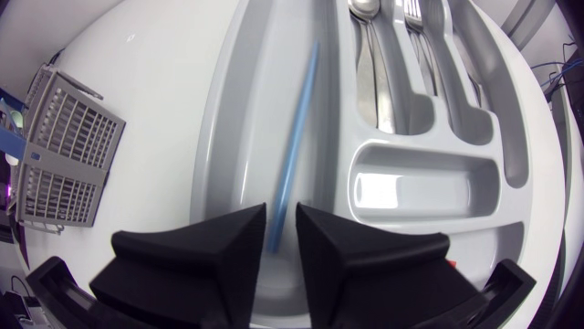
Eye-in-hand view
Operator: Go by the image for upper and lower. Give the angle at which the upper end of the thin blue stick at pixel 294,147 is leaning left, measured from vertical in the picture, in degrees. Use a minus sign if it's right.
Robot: -13
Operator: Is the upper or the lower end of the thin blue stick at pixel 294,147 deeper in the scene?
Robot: upper
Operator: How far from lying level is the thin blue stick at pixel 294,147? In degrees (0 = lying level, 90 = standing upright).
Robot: 1 deg
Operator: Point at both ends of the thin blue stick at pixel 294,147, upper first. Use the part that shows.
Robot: 317,42 and 269,252
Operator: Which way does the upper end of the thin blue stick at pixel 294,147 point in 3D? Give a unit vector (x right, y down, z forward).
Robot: (0.22, -0.95, 0.21)
